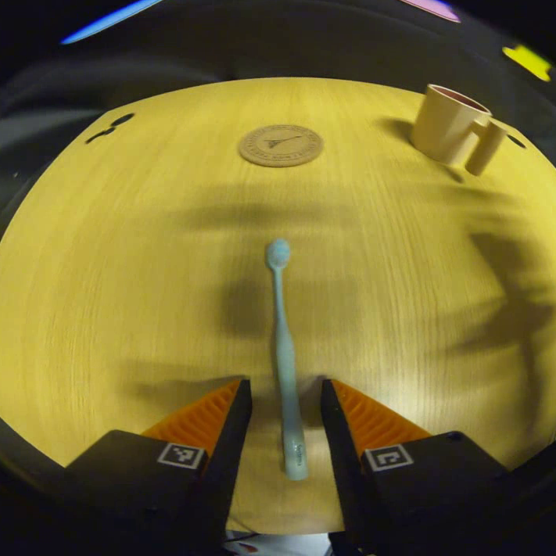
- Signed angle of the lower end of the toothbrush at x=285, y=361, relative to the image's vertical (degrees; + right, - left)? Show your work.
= Ends: lower x=298, y=480; upper x=273, y=239
Result: 6
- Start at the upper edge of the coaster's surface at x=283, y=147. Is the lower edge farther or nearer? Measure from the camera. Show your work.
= Normal (right, down, forward): x=-0.05, y=-0.38, z=-0.92
Result: Nearer
